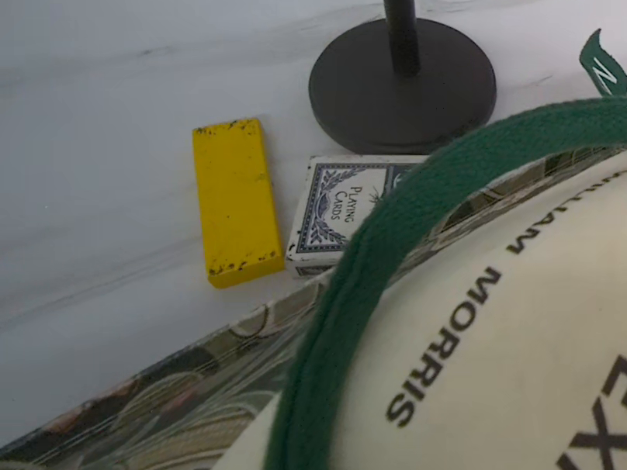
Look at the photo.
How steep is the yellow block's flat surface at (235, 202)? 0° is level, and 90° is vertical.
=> 2°
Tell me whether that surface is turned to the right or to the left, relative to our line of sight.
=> to the left
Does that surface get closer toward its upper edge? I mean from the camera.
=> nope
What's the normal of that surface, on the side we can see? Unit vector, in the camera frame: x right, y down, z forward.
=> (-0.24, -0.43, -0.87)
